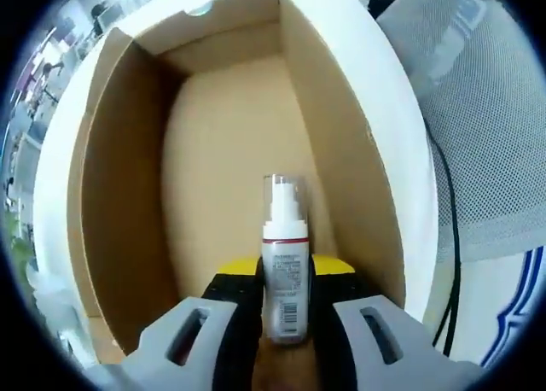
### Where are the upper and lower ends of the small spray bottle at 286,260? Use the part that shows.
283,174 and 289,343

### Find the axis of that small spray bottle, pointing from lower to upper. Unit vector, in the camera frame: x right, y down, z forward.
(-0.03, -0.99, 0.16)

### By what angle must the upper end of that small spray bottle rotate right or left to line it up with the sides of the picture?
turn it 2° right

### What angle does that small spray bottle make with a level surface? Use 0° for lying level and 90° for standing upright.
1°

